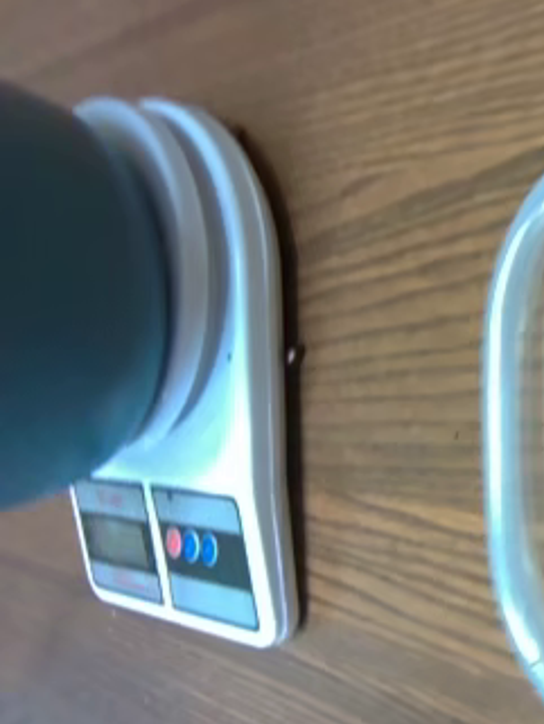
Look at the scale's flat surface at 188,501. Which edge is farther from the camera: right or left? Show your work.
Normal (right, down, forward): x=-0.86, y=0.13, z=-0.50
Result: the left edge
